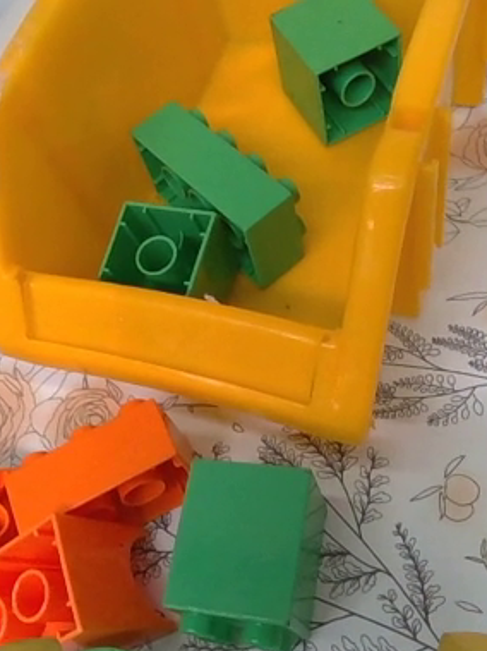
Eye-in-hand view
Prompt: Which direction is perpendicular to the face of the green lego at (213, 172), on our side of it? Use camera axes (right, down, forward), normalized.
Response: x=-0.20, y=-0.50, z=-0.84

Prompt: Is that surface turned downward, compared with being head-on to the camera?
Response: No.

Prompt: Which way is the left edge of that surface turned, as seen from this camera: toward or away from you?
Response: Away.

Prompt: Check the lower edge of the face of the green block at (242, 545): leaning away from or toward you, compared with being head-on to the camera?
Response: Toward.

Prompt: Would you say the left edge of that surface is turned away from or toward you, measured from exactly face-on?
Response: Away.

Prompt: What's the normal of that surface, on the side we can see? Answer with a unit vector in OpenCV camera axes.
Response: x=-0.23, y=-0.52, z=-0.82

